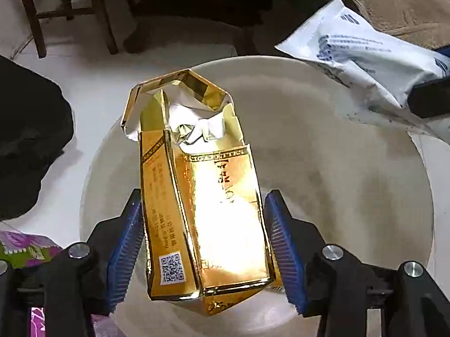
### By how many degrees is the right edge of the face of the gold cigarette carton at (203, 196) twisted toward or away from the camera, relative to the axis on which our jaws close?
1 deg toward

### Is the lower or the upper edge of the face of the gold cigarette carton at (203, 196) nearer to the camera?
Lower

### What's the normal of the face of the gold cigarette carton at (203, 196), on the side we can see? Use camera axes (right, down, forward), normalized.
[0.05, -0.37, -0.93]

